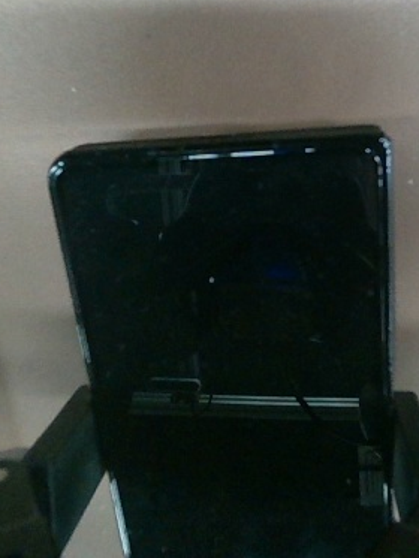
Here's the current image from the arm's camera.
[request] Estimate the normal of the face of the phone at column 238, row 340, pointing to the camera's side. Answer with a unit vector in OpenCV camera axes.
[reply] [-0.17, 0.42, -0.89]
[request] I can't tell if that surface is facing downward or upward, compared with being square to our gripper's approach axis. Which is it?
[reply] Down.
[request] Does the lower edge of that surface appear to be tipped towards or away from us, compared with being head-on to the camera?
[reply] Away.
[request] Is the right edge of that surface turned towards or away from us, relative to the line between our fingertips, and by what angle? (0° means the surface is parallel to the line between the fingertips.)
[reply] Towards by 3°.
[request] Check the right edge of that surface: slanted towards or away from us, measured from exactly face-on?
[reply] Towards.
